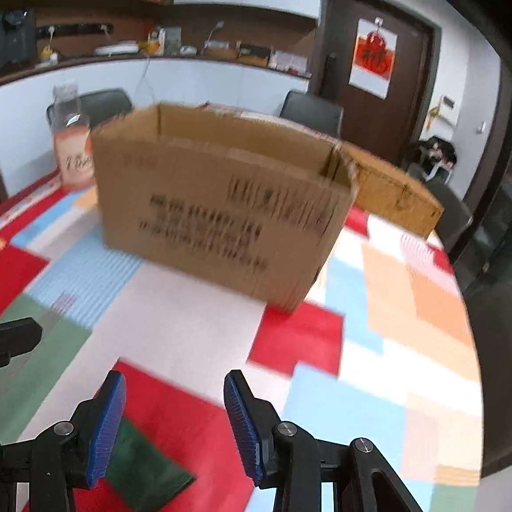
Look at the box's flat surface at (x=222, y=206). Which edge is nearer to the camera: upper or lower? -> The upper edge
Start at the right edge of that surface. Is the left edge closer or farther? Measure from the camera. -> Farther
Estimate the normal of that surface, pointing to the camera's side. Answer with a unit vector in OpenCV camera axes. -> (-0.23, 0.62, -0.75)
